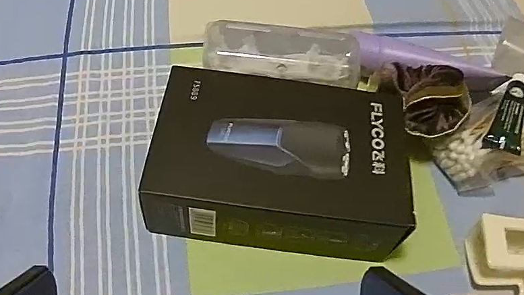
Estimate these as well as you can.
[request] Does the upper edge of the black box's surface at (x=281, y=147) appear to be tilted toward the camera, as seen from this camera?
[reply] no
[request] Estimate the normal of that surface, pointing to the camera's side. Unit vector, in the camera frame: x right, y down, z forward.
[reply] x=0.07, y=-0.53, z=-0.84
